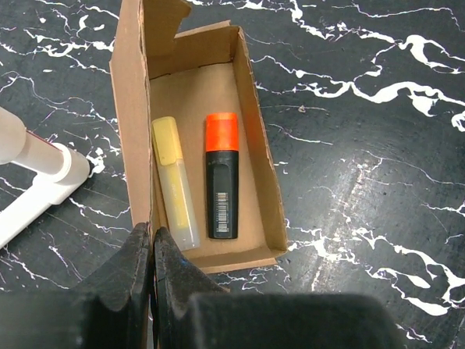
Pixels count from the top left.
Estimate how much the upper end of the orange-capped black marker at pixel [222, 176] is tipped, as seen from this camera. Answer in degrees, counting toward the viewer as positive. -4
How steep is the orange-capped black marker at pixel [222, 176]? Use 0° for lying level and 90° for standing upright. 5°
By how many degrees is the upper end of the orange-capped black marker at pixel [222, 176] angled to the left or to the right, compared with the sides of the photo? right by 1°
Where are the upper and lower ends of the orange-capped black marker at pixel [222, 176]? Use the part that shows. [223, 113] and [221, 238]
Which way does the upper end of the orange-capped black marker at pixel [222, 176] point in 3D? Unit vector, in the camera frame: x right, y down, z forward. (0.01, -1.00, 0.08)
